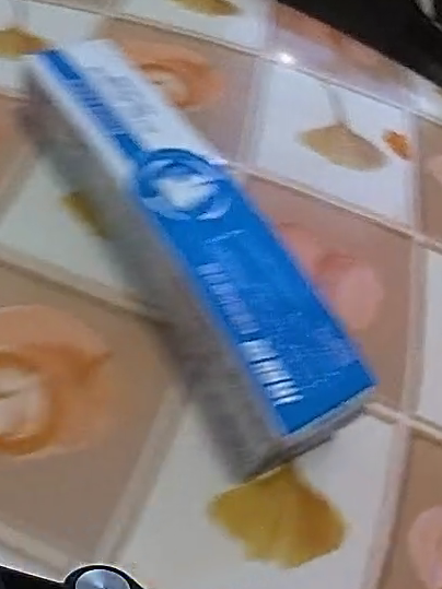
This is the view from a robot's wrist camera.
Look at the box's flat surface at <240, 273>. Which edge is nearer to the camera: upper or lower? the lower edge
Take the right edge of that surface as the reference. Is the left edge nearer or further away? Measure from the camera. nearer
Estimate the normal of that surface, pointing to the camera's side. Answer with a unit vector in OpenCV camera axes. (0.27, -0.60, -0.76)
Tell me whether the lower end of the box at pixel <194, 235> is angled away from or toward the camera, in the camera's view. toward the camera
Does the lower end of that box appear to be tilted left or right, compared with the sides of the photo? right
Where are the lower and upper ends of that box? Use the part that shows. <319, 441> and <43, 44>
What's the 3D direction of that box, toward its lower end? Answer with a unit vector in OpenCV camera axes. (0.53, 0.75, -0.40)
